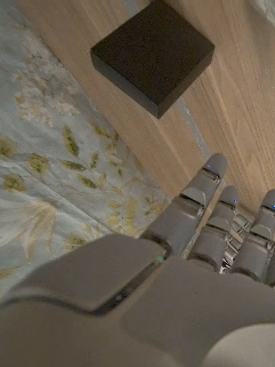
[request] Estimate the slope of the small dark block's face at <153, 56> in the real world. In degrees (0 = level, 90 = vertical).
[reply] 88 deg
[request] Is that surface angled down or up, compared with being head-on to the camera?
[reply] up
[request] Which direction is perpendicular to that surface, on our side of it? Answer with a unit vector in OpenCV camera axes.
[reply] x=-0.05, y=-0.38, z=-0.92
